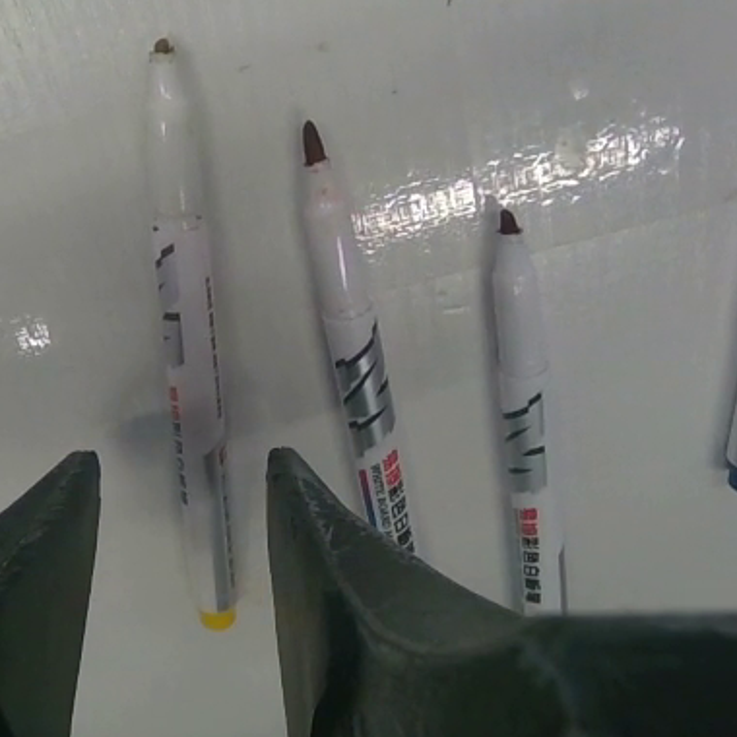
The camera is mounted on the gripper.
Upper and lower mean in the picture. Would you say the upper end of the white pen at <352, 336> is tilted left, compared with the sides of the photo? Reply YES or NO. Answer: YES
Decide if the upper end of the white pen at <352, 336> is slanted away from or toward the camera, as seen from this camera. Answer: toward the camera
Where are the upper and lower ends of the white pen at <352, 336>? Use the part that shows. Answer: <308, 122> and <396, 554>
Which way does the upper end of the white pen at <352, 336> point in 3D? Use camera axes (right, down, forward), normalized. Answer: [-0.17, -0.86, -0.48]
